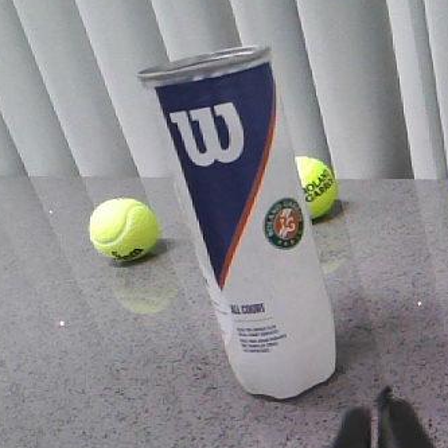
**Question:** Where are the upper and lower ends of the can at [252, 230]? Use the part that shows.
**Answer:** [207, 53] and [293, 396]

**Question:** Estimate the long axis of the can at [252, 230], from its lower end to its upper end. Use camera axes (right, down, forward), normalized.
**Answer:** (-0.23, -0.88, -0.41)

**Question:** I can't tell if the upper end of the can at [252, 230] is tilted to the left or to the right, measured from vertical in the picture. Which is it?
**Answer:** To the left

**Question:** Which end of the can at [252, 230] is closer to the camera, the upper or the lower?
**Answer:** The upper end

